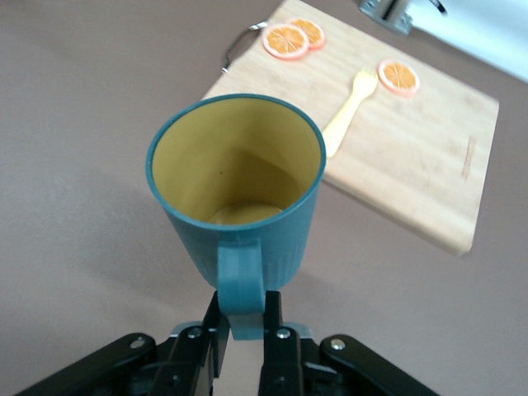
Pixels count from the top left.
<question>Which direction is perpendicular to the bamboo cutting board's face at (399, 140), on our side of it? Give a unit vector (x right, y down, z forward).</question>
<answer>[0.17, -0.41, -0.90]</answer>
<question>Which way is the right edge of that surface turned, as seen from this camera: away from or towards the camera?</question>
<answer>Away from the camera</answer>
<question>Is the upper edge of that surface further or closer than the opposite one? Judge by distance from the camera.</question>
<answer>Further</answer>
